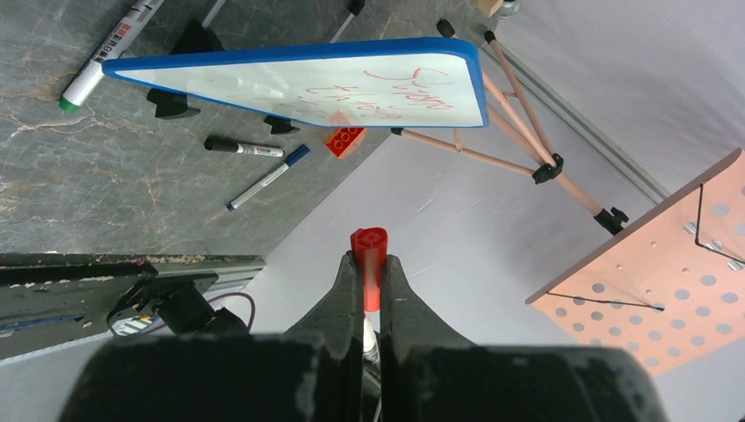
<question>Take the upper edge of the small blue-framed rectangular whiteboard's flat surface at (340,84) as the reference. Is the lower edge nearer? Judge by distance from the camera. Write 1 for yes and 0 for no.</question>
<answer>0</answer>
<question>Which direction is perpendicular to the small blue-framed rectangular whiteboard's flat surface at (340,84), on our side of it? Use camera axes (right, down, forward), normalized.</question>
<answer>x=-0.03, y=0.99, z=0.12</answer>
